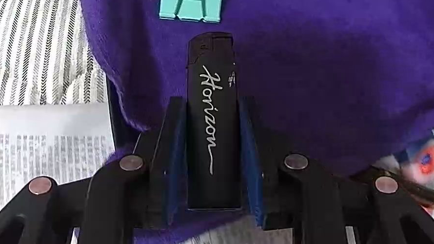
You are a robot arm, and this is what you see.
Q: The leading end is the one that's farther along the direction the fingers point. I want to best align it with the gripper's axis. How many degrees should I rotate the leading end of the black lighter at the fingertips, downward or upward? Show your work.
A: Ends: upper (212,32); lower (213,211)
Axis, lower to upper (right, down, forward): (-0.01, -0.97, 0.25)
Fingers: (-0.03, -0.54, 0.84)
Result: Turn it downward by 42 degrees.
